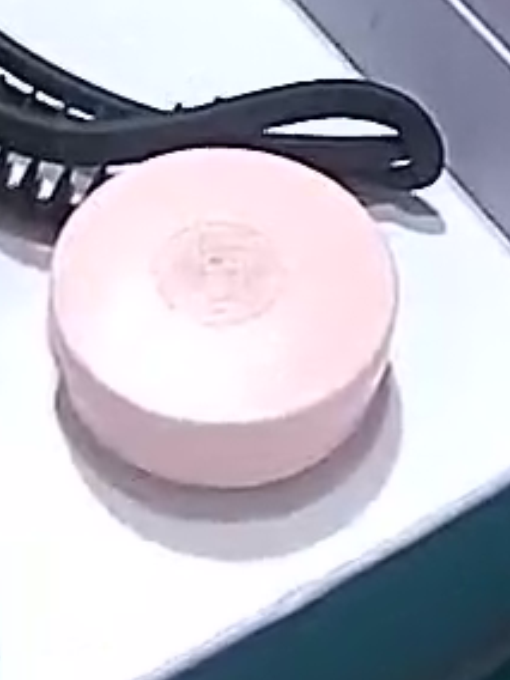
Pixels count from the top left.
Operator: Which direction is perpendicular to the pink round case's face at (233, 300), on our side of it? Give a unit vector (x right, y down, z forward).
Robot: x=0.03, y=-0.55, z=-0.83
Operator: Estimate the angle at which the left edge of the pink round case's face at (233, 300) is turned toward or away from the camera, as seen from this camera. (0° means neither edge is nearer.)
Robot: 2° toward.
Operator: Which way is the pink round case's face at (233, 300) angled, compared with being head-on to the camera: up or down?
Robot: Up.
